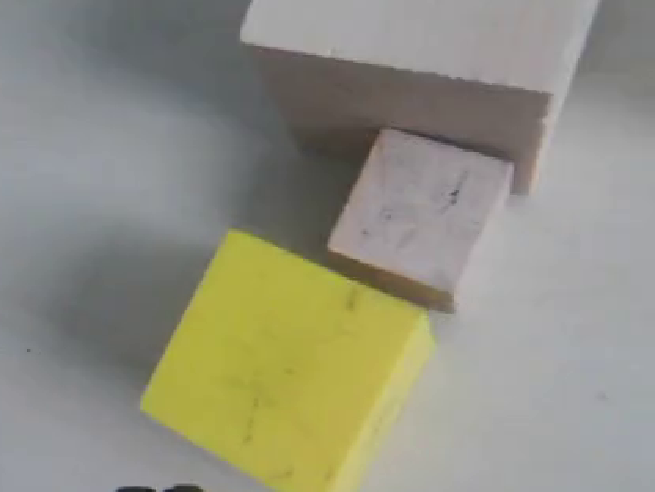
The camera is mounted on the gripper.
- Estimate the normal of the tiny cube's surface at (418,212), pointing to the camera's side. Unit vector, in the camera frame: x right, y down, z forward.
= [-0.17, -0.22, -0.96]
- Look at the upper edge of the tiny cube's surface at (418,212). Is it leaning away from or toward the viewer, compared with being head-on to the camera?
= away
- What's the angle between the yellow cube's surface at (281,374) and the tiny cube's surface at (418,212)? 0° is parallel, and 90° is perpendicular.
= 1 degree
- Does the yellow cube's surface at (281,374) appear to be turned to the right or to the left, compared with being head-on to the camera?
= left
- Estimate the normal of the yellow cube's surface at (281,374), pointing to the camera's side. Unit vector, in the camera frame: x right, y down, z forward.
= [-0.18, -0.24, -0.96]
